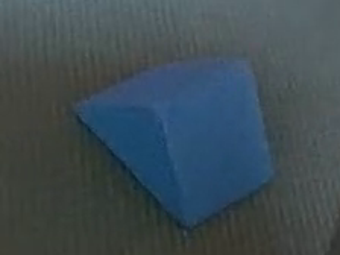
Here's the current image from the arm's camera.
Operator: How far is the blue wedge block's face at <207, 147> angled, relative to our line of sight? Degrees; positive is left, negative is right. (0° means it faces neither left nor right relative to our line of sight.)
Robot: -44
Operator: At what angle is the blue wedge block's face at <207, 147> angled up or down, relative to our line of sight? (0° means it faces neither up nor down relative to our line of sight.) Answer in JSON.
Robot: {"direction": "down", "degrees": 5}
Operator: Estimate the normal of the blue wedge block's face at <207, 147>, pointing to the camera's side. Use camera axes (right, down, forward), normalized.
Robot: (0.67, 0.05, -0.74)
